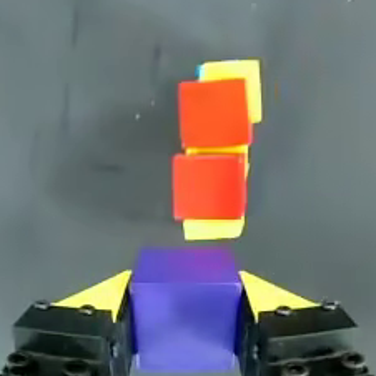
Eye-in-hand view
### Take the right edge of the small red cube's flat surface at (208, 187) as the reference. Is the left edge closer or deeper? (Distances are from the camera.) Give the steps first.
Normal (right, down, forward): [-0.20, 0.13, -0.97]
Result: deeper

